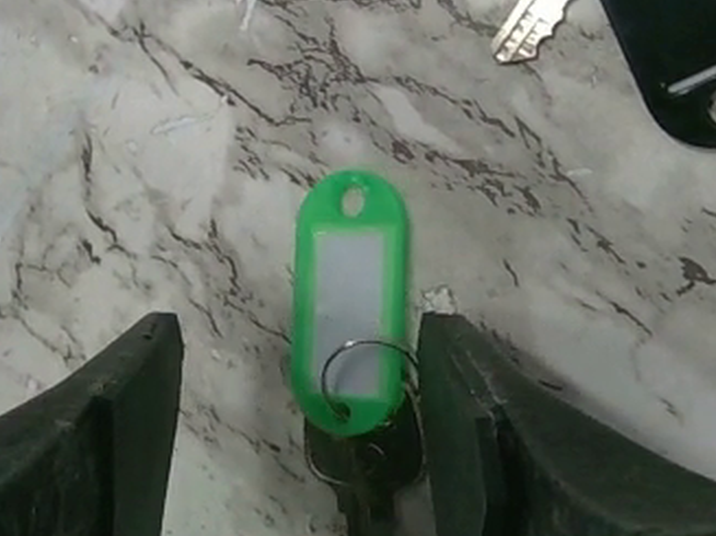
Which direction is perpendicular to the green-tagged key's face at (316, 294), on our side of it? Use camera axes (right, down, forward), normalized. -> (-0.46, -0.04, -0.89)
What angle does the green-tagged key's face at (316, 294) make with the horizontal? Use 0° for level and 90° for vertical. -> 3°.
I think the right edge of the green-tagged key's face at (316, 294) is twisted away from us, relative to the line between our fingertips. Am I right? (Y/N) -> N
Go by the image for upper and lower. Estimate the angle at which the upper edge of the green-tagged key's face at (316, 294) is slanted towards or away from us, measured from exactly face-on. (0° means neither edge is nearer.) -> 1° away.
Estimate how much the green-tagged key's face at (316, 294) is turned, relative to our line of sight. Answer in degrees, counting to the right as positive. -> -30
